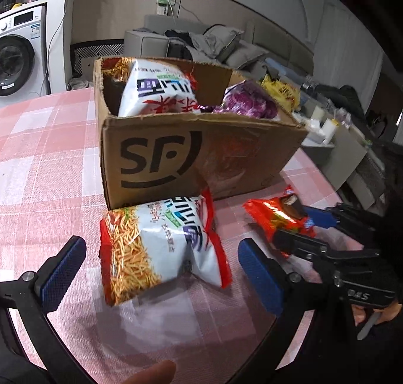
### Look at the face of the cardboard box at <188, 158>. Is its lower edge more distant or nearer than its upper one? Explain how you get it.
Normal (right, down, forward): x=0.40, y=0.80, z=-0.45
Result: More distant.

